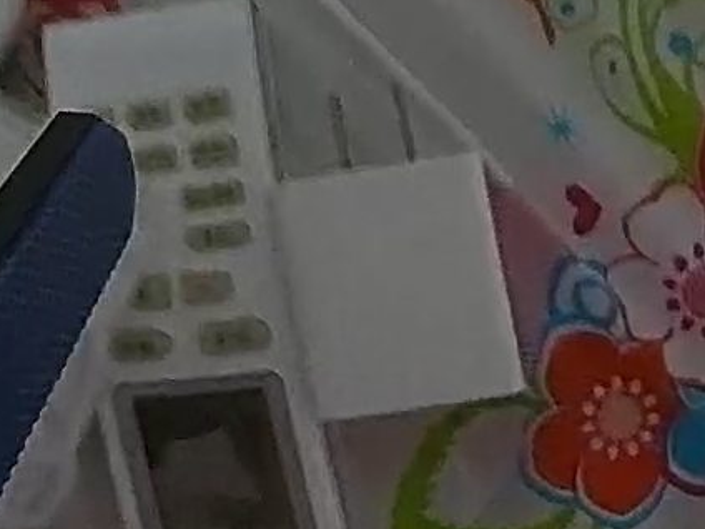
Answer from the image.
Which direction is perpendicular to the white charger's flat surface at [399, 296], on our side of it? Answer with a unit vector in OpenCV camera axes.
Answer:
x=-0.21, y=0.06, z=-0.98
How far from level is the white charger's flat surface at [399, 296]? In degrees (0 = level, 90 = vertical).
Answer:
3°
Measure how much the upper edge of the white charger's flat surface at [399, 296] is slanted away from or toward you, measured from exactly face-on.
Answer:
Toward by 5°
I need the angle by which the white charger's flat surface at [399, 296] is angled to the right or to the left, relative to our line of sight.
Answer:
Left by 9°
